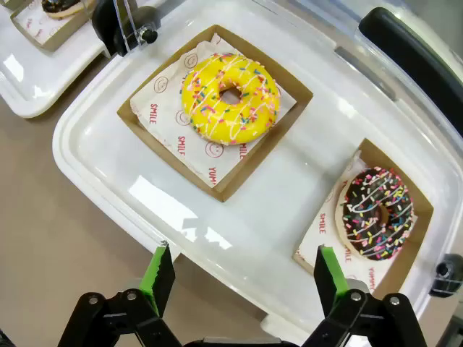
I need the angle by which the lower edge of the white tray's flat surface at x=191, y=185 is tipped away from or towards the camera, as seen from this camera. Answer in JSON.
{"direction": "towards", "degrees": 7}

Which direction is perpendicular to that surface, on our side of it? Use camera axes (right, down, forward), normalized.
(0.13, -0.17, -0.98)

